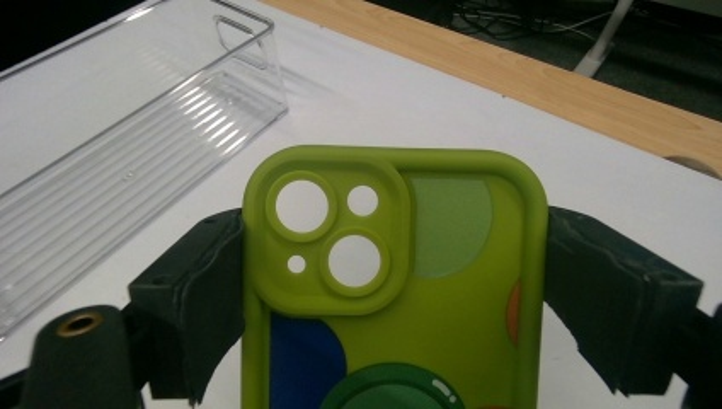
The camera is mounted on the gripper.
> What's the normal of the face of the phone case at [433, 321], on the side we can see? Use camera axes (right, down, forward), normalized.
x=-0.04, y=-0.03, z=-1.00
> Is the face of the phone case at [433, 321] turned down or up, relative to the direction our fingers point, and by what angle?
19° up
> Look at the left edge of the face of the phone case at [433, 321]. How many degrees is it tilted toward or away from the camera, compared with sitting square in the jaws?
3° away from the camera
